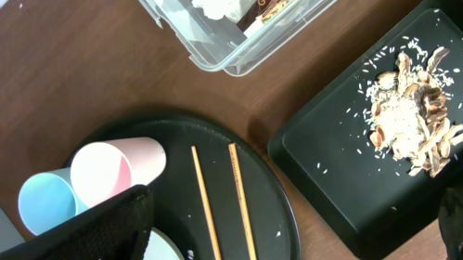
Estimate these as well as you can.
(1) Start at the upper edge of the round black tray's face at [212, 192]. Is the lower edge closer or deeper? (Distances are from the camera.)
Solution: Deeper
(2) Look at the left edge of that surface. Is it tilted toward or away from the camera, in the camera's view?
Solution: Away
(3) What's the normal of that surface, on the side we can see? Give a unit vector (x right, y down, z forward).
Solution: [-0.35, 0.17, -0.92]
